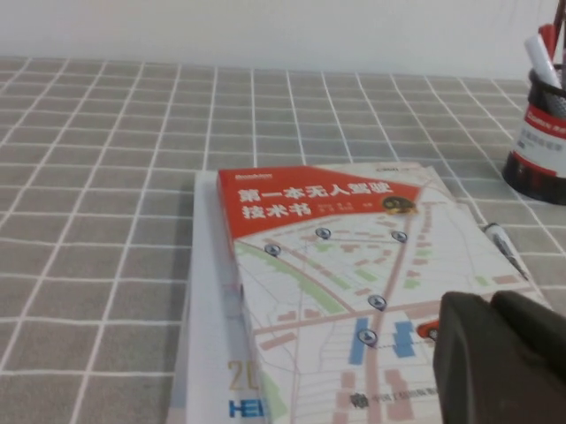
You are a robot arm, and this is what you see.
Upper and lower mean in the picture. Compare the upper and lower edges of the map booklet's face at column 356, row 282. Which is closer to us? lower
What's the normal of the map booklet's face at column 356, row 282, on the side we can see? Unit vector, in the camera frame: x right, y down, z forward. (0.04, -0.84, -0.54)
